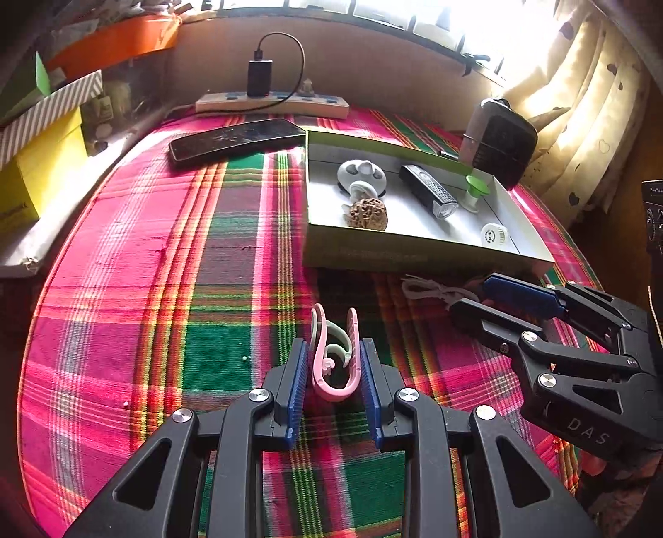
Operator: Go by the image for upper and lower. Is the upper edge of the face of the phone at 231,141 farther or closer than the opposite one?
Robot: Farther.
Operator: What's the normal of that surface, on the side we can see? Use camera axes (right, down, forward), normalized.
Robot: x=0.18, y=-0.63, z=-0.76
